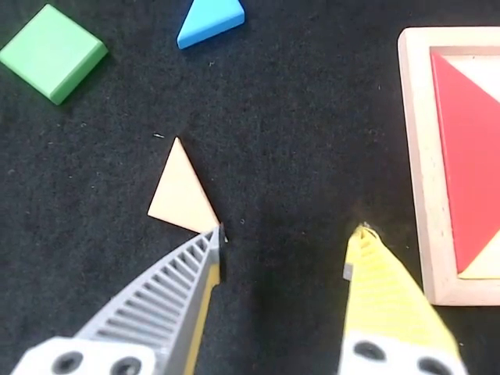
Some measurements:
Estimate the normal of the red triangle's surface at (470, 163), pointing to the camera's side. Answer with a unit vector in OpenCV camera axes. x=-0.01, y=-0.18, z=-0.98
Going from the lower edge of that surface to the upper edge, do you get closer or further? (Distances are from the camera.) further
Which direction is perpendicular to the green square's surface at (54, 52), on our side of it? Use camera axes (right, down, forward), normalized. x=0.01, y=-0.18, z=-0.98
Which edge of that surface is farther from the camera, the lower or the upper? upper
